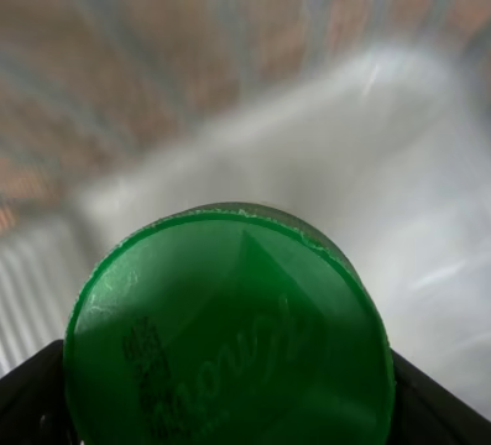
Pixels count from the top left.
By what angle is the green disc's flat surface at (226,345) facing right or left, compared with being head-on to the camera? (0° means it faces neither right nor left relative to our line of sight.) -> left by 6 degrees
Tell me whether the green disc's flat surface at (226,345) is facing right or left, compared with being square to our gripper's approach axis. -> left
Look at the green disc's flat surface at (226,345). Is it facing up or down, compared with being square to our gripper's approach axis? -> up
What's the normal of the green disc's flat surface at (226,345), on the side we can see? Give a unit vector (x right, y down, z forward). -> x=-0.06, y=-0.04, z=-1.00
